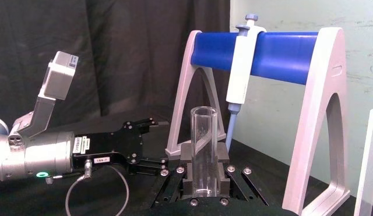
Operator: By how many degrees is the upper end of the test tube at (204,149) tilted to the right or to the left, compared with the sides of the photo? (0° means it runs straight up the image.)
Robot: To the left by 1°.
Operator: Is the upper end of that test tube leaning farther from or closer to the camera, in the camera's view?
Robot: Closer to the camera.
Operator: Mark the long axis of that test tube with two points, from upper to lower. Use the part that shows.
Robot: (204,106) and (205,196)
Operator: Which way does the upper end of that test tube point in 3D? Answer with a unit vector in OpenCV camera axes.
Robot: (-0.02, -0.97, -0.24)
